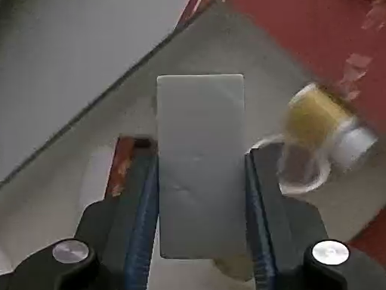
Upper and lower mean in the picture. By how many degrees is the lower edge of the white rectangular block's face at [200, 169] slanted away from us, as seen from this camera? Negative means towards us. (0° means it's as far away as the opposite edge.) 6
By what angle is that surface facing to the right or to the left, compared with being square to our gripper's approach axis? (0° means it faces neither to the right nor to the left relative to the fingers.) Right by 2 degrees
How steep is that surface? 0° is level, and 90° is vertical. 28 degrees
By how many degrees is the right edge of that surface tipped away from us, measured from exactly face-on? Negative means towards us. 2
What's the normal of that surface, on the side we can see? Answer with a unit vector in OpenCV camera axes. x=0.01, y=0.05, z=-1.00
